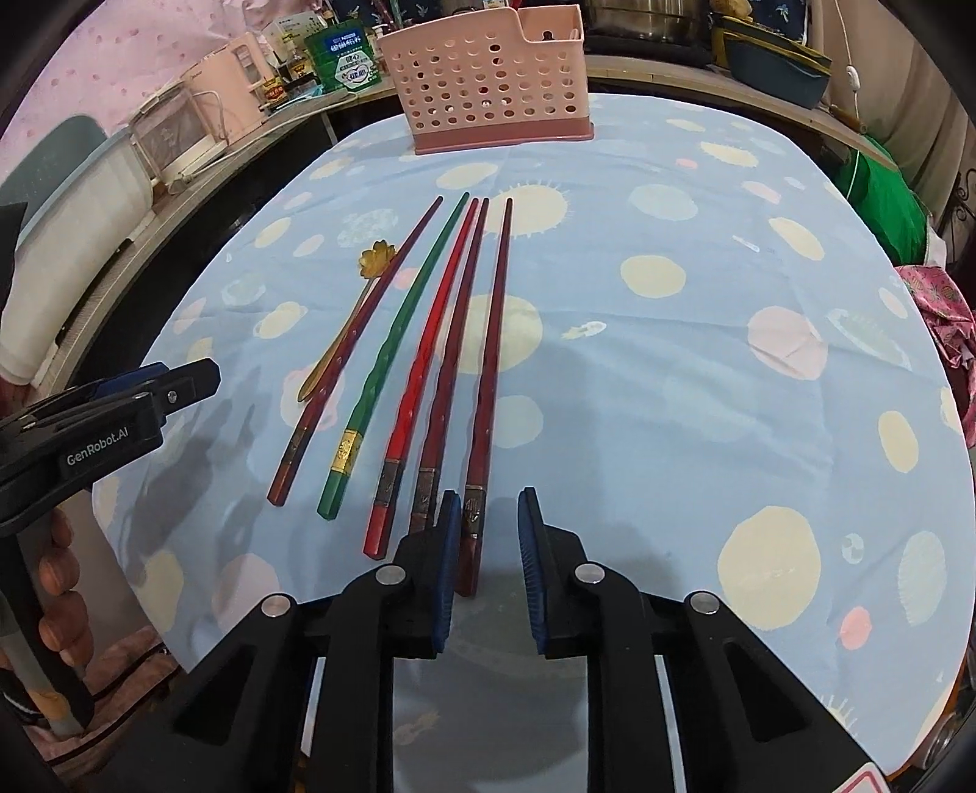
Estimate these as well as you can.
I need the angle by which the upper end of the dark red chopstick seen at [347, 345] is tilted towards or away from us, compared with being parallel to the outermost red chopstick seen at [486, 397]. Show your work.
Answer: Ends: upper [442, 196]; lower [273, 505]
Axis, lower to upper (right, down, forward): (0.26, -0.84, 0.46)
Other ends: upper [509, 198]; lower [464, 596]
Other axis, lower to upper: (0.09, -0.85, 0.52)
Result: 7° towards us
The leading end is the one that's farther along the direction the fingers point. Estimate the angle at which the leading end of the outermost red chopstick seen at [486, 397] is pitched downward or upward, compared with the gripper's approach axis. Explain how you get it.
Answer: Ends: upper [509, 198]; lower [464, 596]
Axis, lower to upper (right, down, forward): (0.09, -0.85, 0.52)
Fingers: (0.00, -0.22, 0.98)
Result: 46° upward
